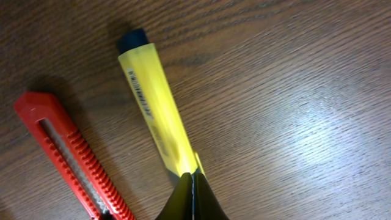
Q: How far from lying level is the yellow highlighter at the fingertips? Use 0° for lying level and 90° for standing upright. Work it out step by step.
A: Ends: upper 129,32; lower 187,181
Axis, lower to upper (right, down, forward): (-0.29, -0.90, -0.33)
Up: (0.01, 0.31, -0.95)
Result: 2 degrees.
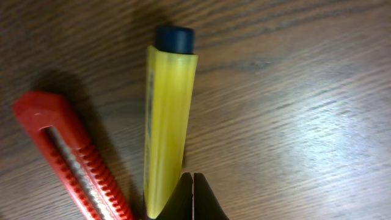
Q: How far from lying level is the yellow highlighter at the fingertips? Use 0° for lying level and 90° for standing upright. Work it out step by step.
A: Ends: lower 159,219; upper 175,26
Axis, upper to lower (right, down, forward): (-0.12, 0.93, 0.35)
Up: (-0.04, 0.35, -0.93)
Result: 1 degree.
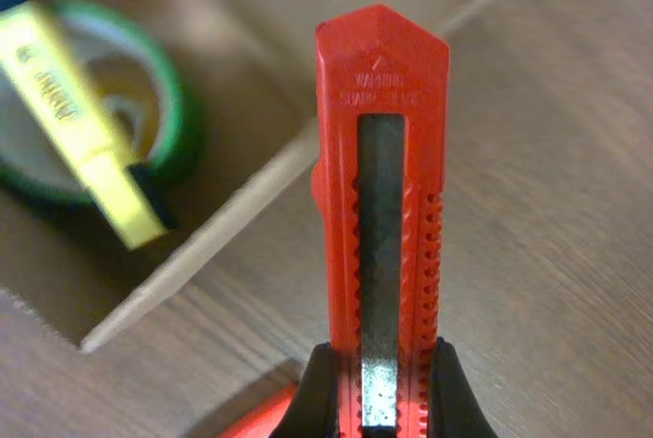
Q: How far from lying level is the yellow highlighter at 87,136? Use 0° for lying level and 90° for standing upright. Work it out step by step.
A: Ends: lower 151,240; upper 0,0
Axis, upper to lower (right, down, forward): (0.48, 0.87, 0.04)
Up: (0.03, 0.05, -1.00)
Result: 1 degree.
